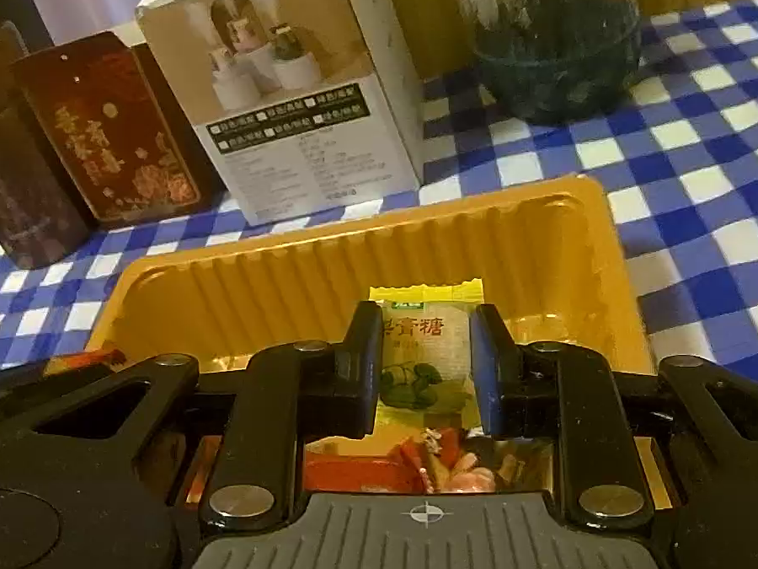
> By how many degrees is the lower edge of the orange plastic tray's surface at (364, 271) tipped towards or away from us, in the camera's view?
Away by 31°.
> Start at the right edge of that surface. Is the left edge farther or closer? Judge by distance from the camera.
Farther.
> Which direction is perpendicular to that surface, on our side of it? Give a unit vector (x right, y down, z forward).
[-0.18, 0.53, -0.83]
